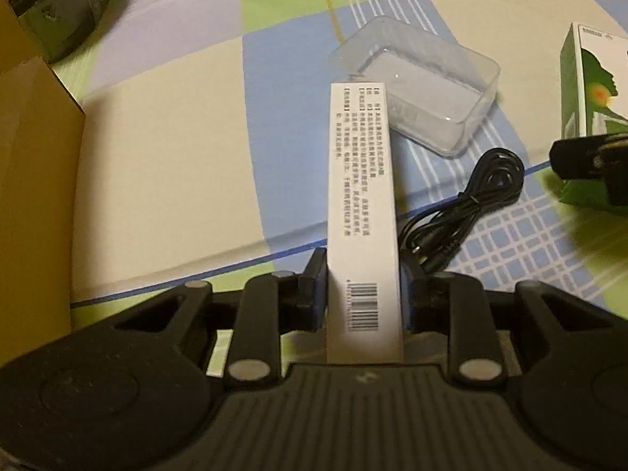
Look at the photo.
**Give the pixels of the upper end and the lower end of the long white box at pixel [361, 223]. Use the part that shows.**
[356, 82] and [367, 363]

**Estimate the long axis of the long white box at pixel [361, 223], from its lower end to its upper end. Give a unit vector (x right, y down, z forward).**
x=0.02, y=-0.94, z=0.35

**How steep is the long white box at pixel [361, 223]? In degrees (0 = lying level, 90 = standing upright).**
1°.

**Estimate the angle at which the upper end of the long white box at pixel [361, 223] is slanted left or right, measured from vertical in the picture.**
2° left.

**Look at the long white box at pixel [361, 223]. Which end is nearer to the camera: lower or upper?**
The lower end.

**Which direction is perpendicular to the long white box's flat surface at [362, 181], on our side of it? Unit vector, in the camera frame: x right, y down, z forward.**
x=-0.09, y=-0.38, z=-0.92

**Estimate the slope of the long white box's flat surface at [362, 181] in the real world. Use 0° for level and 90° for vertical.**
6°.

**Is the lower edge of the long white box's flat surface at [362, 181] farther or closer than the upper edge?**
Closer.

